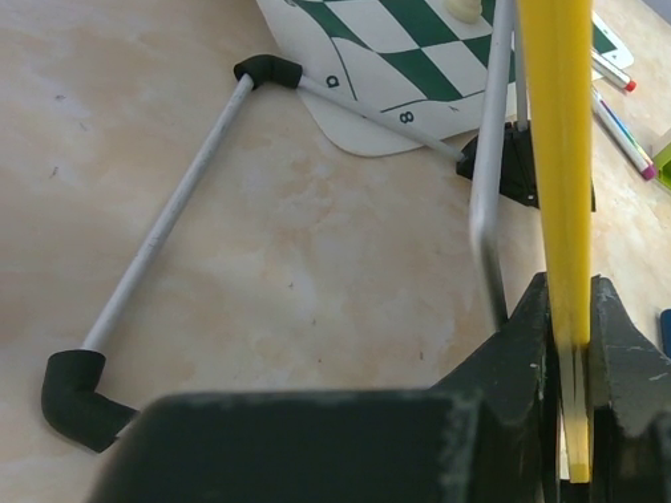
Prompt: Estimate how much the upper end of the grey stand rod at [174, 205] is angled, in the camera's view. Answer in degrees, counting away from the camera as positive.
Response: 39

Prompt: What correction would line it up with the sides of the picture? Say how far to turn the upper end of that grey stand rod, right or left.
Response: Turn it 31 deg left.

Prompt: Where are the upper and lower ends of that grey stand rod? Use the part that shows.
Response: [251, 77] and [88, 350]

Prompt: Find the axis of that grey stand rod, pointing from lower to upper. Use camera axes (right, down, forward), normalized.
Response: (0.21, -0.77, 0.61)

